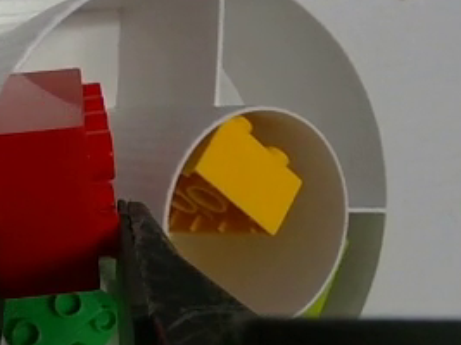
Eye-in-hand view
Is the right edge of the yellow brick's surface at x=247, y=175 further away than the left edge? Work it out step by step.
Normal (right, down, forward): [0.57, -0.01, -0.82]
Result: Yes.
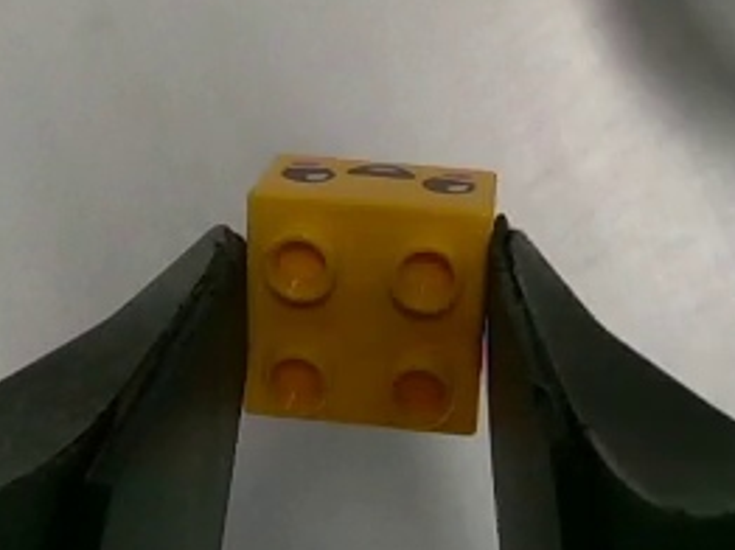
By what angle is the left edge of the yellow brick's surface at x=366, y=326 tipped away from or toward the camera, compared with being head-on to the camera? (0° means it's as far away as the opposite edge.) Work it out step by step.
Normal (right, down, forward): [-0.11, 0.30, -0.95]
Result: Away from the camera by 7 deg.
